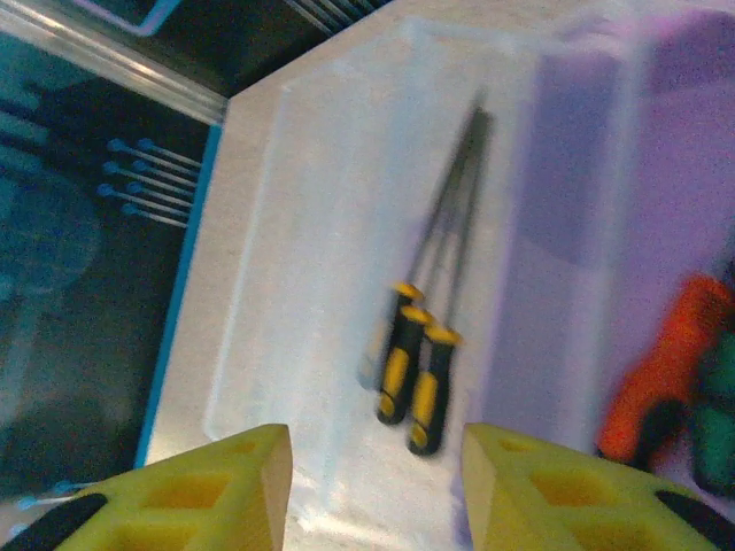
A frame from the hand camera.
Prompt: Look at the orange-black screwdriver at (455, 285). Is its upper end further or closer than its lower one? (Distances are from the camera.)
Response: further

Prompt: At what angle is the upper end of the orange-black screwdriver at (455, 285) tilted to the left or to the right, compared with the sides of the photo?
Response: right by 11 degrees

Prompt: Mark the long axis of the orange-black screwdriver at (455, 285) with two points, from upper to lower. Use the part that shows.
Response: (488, 111) and (421, 455)

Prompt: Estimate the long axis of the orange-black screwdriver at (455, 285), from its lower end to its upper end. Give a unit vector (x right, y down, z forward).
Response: x=0.22, y=-0.95, z=0.20

